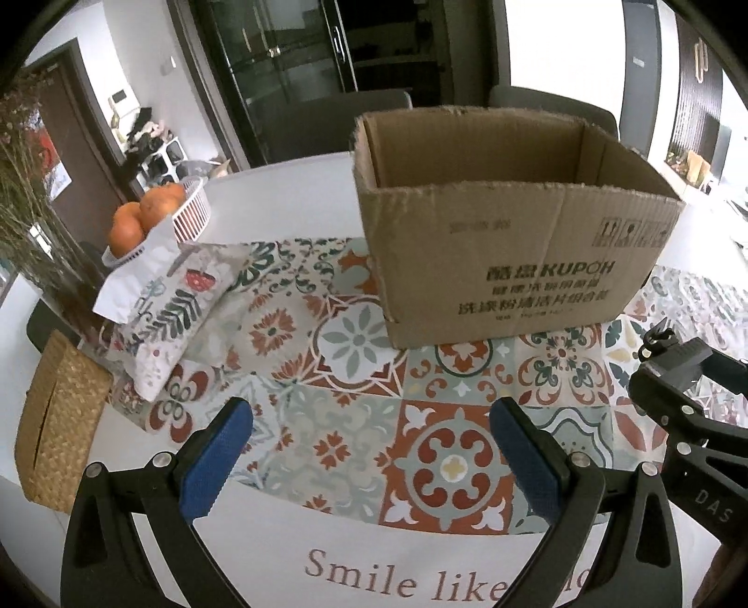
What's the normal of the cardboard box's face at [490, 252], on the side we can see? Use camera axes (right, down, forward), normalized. x=0.01, y=0.80, z=-0.60
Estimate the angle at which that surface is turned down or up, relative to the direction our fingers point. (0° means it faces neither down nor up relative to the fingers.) 41 deg down
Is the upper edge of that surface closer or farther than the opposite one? Closer
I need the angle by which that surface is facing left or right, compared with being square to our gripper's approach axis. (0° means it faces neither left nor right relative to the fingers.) 0 deg
